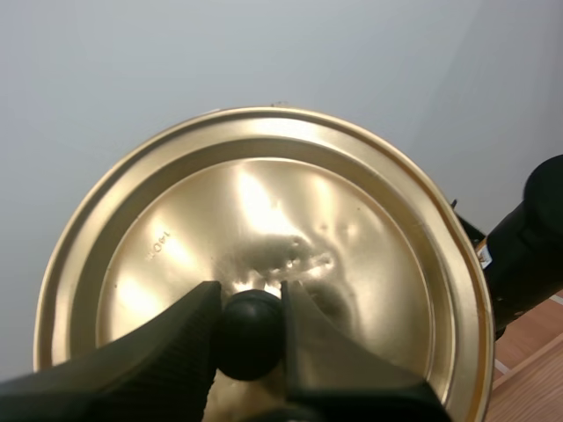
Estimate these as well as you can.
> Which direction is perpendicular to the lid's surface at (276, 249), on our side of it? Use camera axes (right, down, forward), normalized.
x=-0.06, y=-0.15, z=-0.99
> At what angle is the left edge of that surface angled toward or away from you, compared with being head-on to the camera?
Away by 4 deg.
